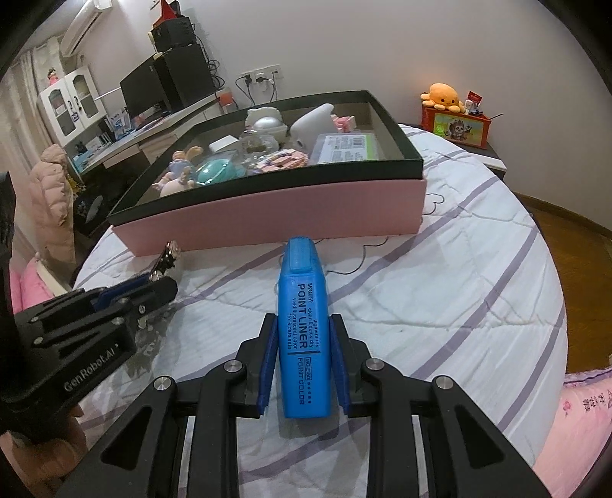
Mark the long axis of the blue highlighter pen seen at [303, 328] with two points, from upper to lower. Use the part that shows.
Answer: [300, 237] and [305, 418]
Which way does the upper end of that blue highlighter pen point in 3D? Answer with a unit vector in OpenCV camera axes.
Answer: [-0.03, -0.79, 0.61]
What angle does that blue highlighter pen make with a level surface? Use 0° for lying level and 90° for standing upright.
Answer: 5°.
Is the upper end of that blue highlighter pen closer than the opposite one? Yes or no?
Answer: No.
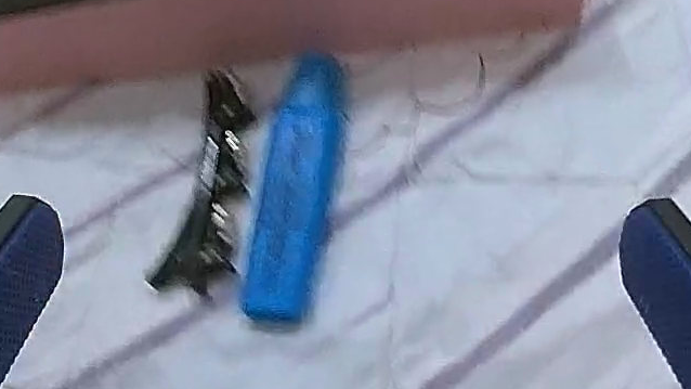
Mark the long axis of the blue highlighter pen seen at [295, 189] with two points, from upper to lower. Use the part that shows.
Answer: [320, 54] and [271, 324]
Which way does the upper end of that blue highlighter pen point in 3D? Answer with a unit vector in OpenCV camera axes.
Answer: [0.12, -0.89, 0.43]
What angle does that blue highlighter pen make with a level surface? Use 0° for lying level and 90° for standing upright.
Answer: 1°.
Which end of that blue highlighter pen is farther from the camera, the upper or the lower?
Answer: Upper.
